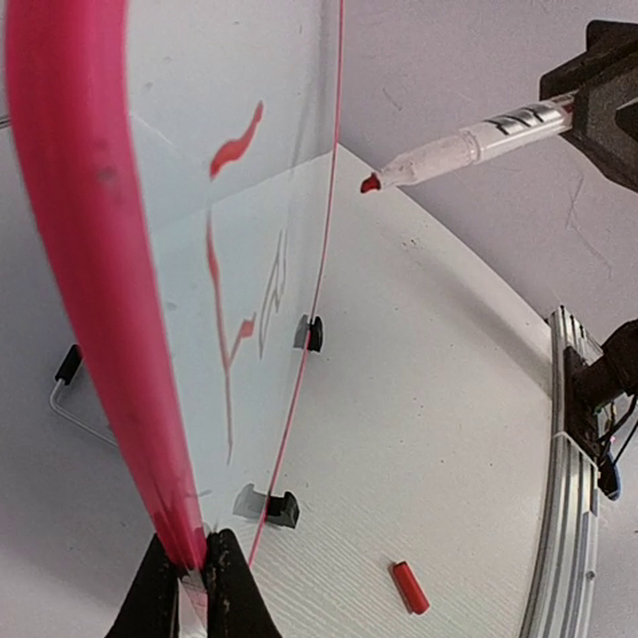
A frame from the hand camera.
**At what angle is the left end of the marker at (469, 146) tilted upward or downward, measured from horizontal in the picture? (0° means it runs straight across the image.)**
20 degrees downward

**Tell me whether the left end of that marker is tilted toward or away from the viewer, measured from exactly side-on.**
toward the viewer

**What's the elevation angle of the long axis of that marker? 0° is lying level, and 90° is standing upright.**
39 degrees

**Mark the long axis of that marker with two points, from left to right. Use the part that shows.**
(359, 187) and (580, 108)

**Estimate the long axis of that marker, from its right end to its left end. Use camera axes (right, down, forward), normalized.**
x=-0.93, y=0.37, z=-0.08

